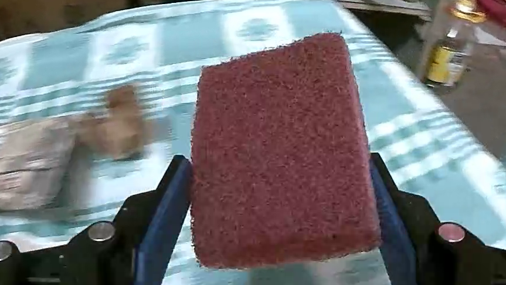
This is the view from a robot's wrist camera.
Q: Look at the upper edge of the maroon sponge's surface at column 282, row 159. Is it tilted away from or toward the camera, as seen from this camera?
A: Away.
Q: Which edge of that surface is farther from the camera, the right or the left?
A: Left.
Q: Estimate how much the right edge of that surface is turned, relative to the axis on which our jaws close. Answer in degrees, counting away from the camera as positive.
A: -16
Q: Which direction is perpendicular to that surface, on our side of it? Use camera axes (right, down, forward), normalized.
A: x=-0.31, y=-0.52, z=-0.80
